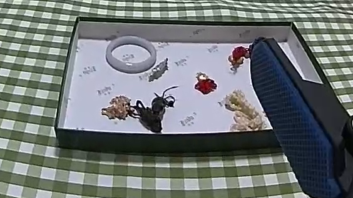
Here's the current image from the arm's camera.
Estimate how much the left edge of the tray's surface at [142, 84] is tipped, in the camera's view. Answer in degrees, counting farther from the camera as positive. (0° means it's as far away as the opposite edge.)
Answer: -7
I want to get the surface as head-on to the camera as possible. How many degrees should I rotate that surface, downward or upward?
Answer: Turn it 46° downward.
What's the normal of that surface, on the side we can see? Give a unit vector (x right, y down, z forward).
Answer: (0.14, -0.69, -0.71)
